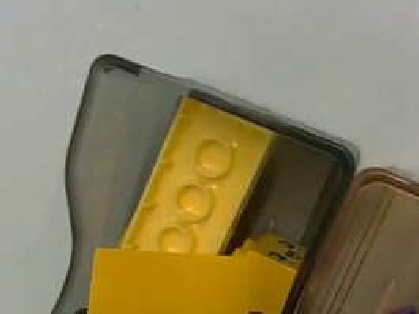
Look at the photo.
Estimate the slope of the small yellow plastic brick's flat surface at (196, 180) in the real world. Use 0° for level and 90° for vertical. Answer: 2 degrees
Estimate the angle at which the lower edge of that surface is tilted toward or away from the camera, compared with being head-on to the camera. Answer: Away by 7 degrees
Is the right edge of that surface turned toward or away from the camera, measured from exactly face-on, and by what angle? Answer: Toward by 20 degrees
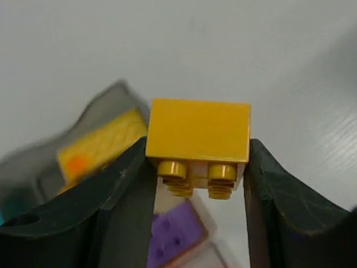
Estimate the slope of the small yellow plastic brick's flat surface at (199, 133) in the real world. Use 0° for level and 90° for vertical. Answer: 10 degrees
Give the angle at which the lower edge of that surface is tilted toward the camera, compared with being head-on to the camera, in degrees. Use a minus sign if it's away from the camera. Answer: 14
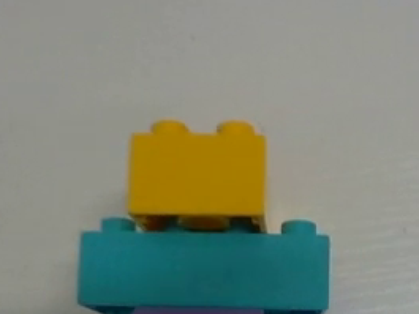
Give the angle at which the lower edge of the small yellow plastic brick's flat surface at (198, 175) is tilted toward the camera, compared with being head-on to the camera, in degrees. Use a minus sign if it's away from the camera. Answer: 20
